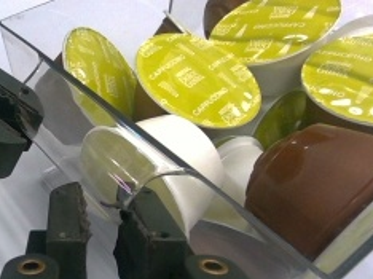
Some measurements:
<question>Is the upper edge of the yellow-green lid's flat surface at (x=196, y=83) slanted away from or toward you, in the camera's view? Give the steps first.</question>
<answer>Normal (right, down, forward): (0.41, -0.59, -0.69)
Result: Away</answer>
